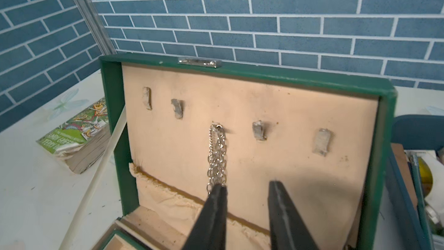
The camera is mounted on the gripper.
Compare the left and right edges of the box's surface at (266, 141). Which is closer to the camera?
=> the right edge
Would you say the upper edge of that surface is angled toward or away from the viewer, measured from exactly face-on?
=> toward the viewer
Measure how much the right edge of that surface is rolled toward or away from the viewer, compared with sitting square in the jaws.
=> toward the viewer by 26 degrees
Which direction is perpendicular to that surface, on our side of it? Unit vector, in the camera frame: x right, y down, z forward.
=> [-0.52, 0.36, -0.77]
